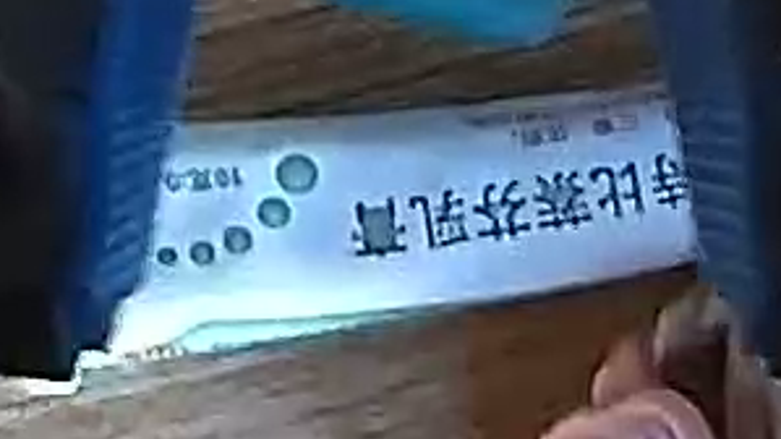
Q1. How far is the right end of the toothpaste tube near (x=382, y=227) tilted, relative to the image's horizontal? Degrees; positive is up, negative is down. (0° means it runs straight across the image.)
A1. 11

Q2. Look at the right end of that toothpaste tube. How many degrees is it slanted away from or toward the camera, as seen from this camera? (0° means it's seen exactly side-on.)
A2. 4° away from the camera.

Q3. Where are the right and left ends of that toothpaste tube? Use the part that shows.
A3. (x=682, y=157) and (x=78, y=275)

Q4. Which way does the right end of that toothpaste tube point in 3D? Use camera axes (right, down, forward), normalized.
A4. x=0.98, y=-0.21, z=0.08

